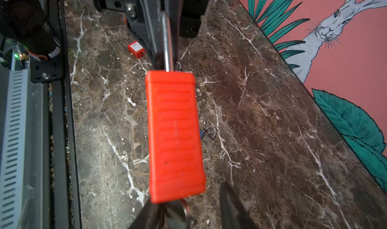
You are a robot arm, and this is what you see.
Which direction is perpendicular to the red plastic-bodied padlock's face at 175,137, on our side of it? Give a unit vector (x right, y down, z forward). (0.28, -0.22, -0.93)
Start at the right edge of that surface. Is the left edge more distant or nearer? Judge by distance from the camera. Nearer
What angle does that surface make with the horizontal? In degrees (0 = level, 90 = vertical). 13 degrees
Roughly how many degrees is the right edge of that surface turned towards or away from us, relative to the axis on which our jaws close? 15 degrees away from us
